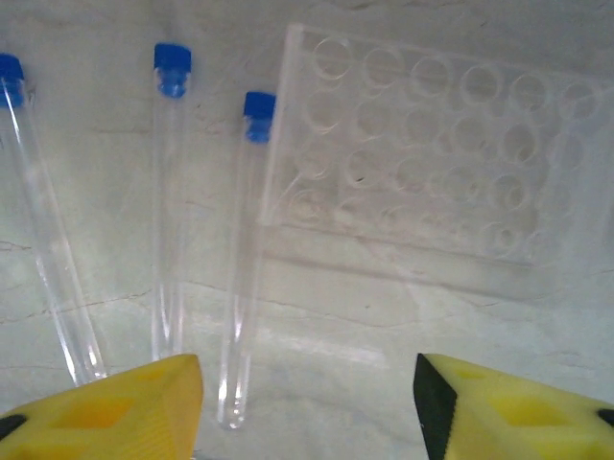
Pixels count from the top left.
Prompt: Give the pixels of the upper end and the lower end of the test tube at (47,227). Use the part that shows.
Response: (1,53) and (87,382)

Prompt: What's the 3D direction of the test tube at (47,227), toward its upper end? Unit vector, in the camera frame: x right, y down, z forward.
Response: (-0.17, -0.98, -0.12)

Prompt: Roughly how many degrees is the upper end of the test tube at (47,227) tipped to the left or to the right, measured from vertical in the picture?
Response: Left by 15°.

